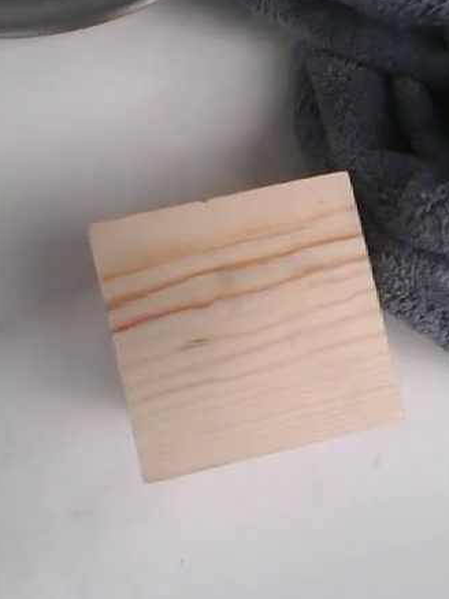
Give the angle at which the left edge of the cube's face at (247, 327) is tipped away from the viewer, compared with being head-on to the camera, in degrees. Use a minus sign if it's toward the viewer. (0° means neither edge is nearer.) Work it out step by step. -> Normal (right, down, forward): x=0.06, y=0.06, z=-1.00
Result: -6
